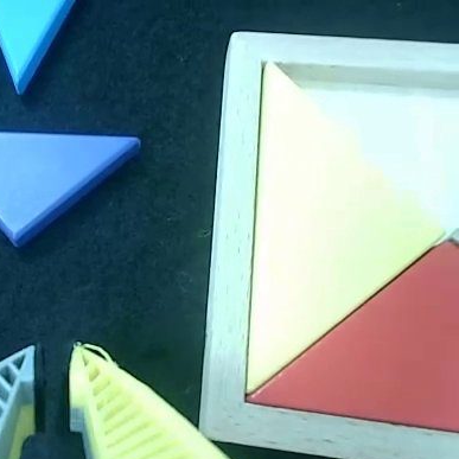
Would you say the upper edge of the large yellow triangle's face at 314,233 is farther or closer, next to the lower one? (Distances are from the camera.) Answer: Farther.
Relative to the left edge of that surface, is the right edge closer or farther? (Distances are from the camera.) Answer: Farther.
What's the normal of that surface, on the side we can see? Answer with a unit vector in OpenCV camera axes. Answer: [0.17, -0.33, -0.93]
